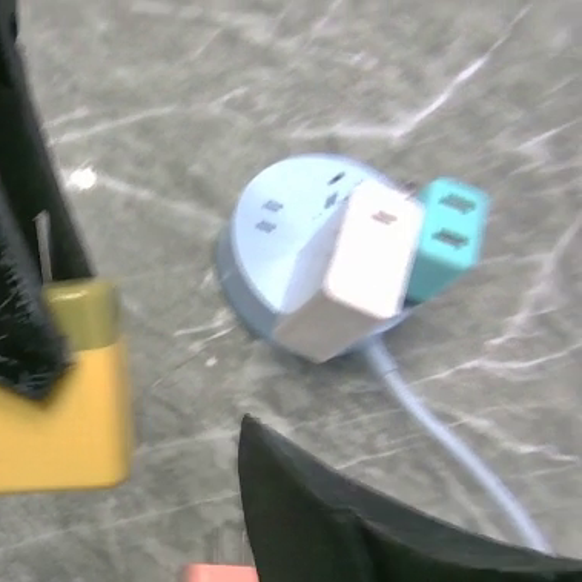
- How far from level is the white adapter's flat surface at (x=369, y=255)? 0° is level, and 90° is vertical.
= 1 deg
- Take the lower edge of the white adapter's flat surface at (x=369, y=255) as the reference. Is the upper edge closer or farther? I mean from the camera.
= farther
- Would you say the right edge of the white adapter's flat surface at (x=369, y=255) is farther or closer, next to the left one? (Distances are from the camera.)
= farther
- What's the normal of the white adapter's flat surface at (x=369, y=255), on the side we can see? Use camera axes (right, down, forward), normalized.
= x=0.36, y=-0.41, z=-0.84
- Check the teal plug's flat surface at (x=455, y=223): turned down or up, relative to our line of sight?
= up
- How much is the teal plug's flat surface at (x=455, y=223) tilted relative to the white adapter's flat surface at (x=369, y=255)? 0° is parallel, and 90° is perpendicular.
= 2 deg
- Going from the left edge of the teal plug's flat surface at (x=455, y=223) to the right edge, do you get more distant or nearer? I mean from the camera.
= more distant
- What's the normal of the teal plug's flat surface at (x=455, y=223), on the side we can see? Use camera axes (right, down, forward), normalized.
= x=0.33, y=-0.40, z=-0.86
